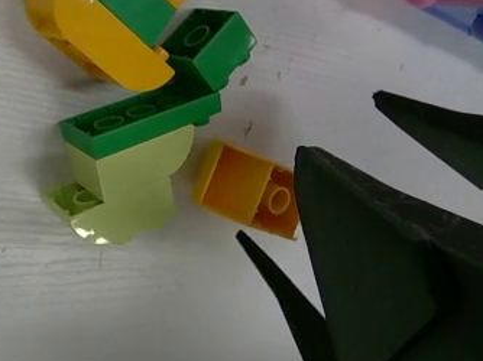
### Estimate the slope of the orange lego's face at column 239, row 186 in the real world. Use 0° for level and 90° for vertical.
76°

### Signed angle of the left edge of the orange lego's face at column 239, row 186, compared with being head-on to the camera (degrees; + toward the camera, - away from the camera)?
-33

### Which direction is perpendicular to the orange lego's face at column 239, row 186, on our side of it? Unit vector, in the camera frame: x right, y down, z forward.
[-0.53, -0.07, -0.84]

